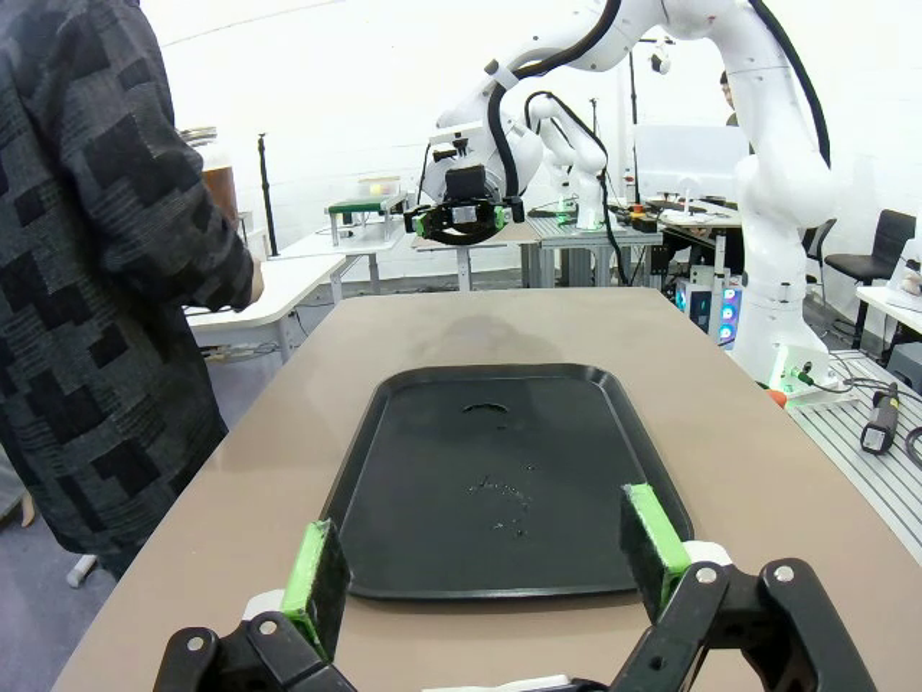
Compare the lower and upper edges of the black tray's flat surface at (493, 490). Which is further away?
The upper edge
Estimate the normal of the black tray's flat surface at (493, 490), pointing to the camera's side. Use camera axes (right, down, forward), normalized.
[-0.06, -0.92, -0.38]
